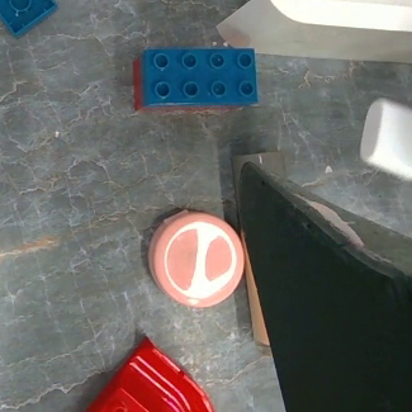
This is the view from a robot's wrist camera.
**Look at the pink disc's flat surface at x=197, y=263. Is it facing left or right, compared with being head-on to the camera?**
Right

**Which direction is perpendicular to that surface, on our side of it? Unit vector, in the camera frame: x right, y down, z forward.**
[0.31, 0.06, -0.95]

